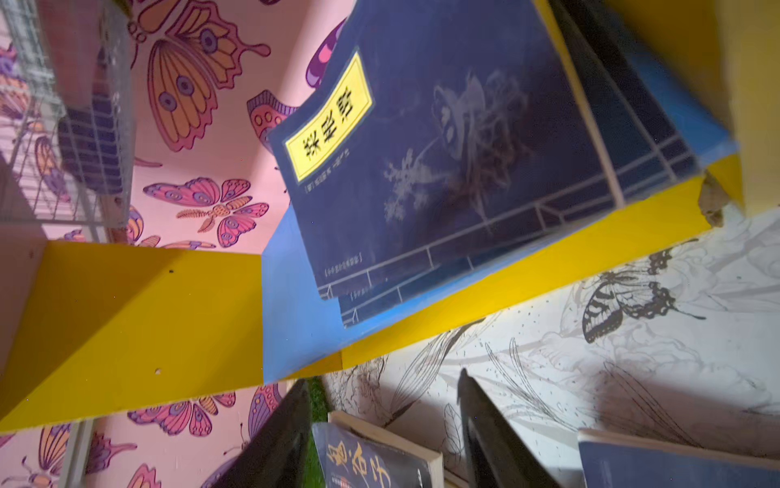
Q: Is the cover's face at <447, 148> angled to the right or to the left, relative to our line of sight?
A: To the left.
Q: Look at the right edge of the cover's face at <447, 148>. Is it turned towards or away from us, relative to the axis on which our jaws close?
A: Towards us.
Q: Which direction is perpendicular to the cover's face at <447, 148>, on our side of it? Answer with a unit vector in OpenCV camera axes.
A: x=-0.72, y=0.14, z=-0.68
